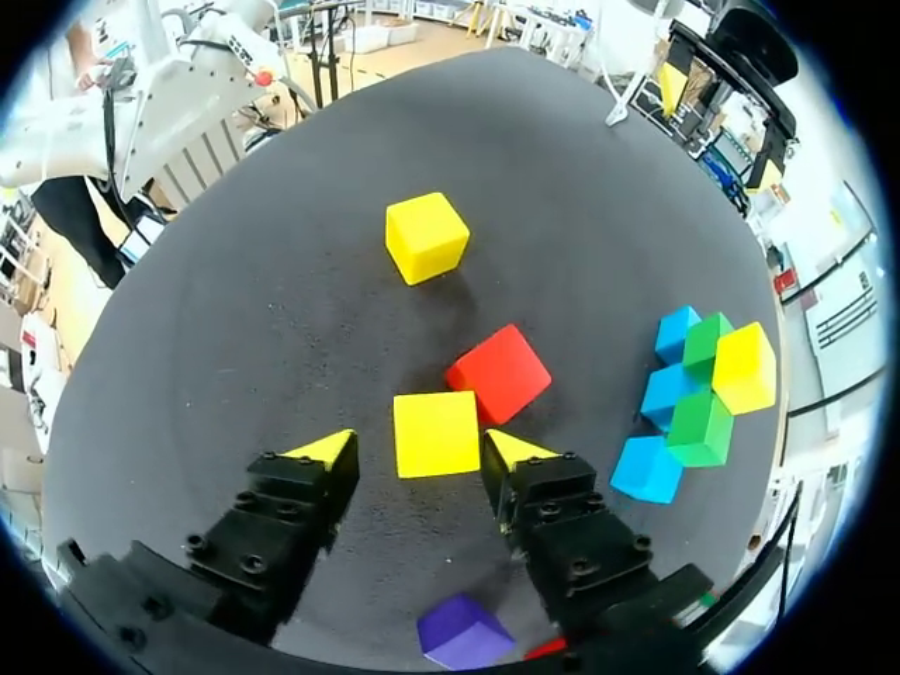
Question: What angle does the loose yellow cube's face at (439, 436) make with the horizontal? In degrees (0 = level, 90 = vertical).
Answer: 0 degrees.

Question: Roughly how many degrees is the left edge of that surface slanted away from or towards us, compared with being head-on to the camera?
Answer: Towards us by 8 degrees.

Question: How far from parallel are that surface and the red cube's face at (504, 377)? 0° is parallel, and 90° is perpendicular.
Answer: 3 degrees.

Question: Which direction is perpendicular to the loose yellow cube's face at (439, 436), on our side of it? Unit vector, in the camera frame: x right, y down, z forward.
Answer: (0.17, -0.31, -0.94)

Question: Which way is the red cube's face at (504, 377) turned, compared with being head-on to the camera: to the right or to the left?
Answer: To the right.

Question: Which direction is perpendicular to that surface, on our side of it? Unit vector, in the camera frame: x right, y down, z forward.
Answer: (0.14, -0.27, -0.95)

